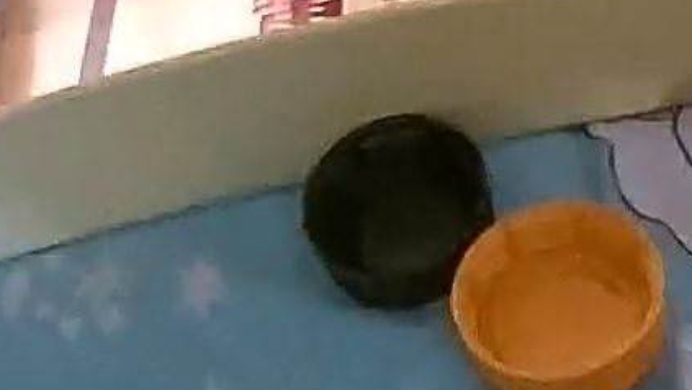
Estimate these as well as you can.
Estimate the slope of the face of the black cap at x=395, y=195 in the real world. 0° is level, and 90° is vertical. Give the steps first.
Normal (right, down, forward): (-0.21, -0.43, -0.88)
Up: (-0.25, -0.62, -0.75)
Result: 13°.
